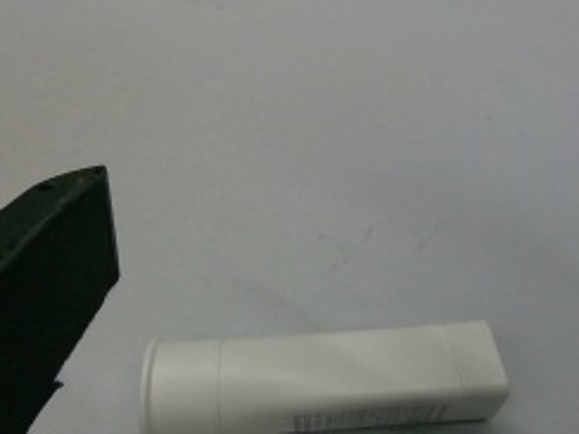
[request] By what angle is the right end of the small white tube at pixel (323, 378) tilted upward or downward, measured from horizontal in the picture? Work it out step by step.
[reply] Ends: right (507, 377); left (142, 379)
Result: 0 degrees
